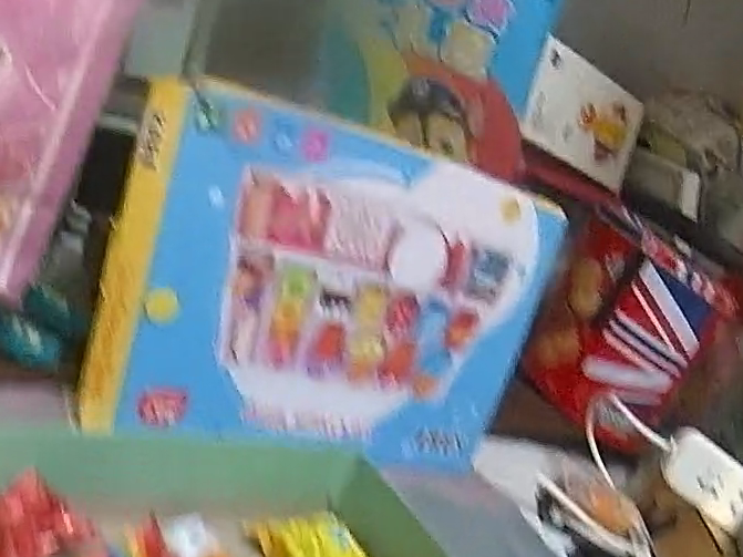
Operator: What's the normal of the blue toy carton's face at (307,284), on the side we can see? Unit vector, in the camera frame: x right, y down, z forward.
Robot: [0.51, 0.32, -0.80]
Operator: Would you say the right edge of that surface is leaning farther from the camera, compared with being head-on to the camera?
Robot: yep
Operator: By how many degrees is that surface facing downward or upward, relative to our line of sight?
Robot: downward by 21 degrees
